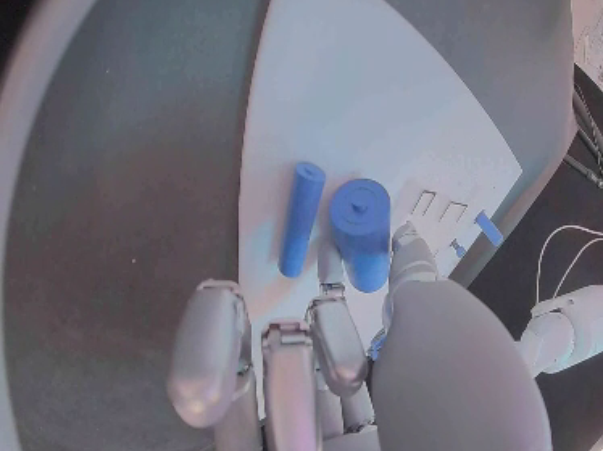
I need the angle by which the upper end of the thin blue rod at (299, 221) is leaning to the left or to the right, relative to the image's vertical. 13° to the right
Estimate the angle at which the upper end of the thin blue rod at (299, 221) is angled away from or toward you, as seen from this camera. 36° toward me
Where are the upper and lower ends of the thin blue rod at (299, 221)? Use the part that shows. (313, 164) and (288, 277)
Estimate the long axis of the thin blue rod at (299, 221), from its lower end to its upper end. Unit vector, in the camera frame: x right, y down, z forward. x=0.22, y=-0.79, z=-0.57
